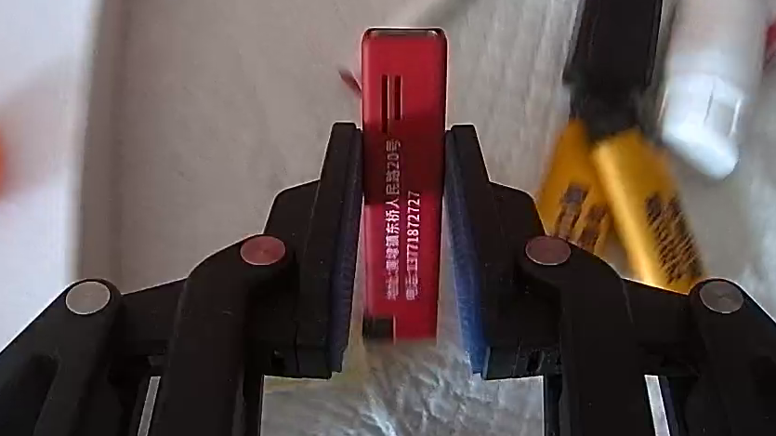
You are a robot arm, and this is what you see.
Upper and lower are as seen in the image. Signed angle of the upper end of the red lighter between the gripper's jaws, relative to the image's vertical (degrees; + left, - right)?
-1
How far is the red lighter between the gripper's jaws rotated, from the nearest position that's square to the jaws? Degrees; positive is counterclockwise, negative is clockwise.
-1
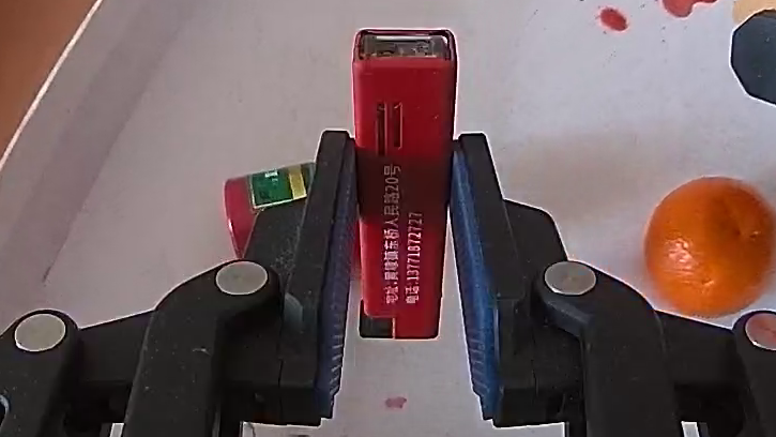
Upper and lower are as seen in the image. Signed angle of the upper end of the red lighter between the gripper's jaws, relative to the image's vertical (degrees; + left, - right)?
-2
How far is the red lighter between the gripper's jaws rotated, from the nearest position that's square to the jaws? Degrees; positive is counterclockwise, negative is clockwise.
-1
